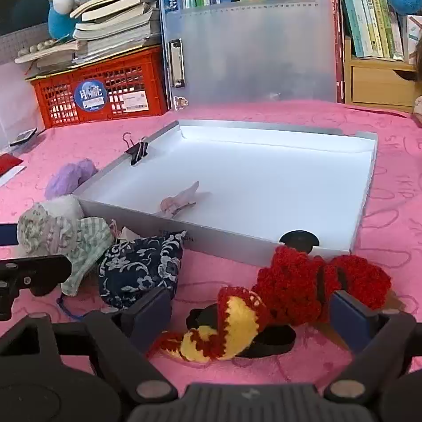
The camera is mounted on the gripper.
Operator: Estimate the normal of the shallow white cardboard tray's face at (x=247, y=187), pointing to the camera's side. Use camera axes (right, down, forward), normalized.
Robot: x=-0.16, y=-0.80, z=-0.57
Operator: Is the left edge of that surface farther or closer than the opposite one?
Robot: Farther
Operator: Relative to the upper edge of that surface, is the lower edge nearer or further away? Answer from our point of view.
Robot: Nearer
